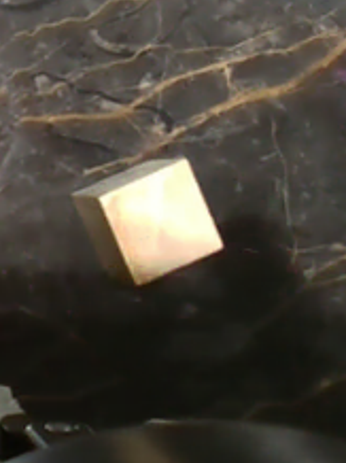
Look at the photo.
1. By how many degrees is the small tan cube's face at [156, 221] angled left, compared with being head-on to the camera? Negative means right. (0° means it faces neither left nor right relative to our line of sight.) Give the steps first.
Normal (right, down, forward): x=0.36, y=0.05, z=-0.93
Result: -20
